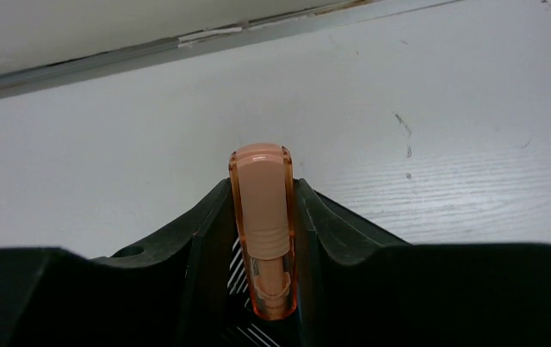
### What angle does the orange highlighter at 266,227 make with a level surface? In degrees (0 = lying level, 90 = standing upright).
38 degrees.

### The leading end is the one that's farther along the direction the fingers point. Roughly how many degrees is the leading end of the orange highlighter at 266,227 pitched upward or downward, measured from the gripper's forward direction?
56 degrees upward.

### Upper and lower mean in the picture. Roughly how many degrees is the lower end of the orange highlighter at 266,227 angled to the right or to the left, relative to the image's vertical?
5 degrees to the right.

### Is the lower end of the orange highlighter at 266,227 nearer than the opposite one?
No.

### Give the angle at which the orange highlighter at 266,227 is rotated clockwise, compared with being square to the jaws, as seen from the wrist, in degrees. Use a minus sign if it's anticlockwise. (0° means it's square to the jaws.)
-3

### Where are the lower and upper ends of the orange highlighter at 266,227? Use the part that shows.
274,319 and 259,143

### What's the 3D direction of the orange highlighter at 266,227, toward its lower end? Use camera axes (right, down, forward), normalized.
(0.07, 0.93, 0.36)

